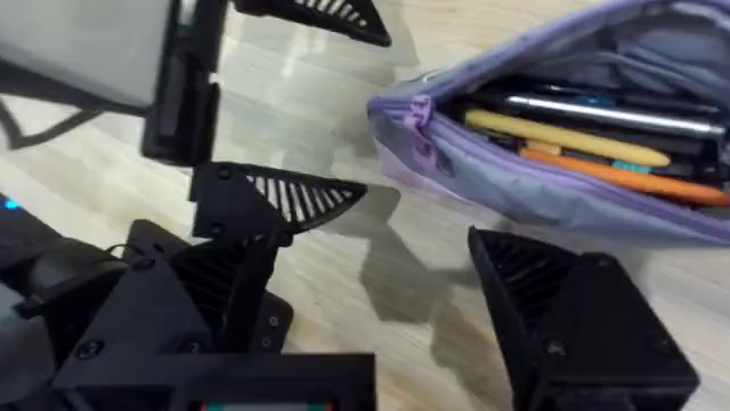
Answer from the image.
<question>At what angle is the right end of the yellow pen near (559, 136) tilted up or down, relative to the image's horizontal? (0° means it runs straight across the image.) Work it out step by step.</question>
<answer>Ends: right (669, 163); left (465, 114)
Result: 14° down.</answer>
